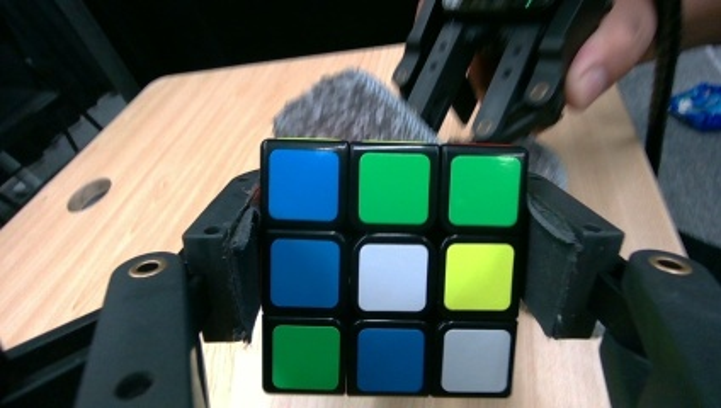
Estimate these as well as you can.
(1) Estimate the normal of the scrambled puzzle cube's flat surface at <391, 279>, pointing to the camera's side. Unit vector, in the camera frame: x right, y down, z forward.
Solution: [-0.02, 0.06, -1.00]
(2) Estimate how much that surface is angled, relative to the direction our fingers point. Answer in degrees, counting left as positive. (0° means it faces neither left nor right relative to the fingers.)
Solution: 1
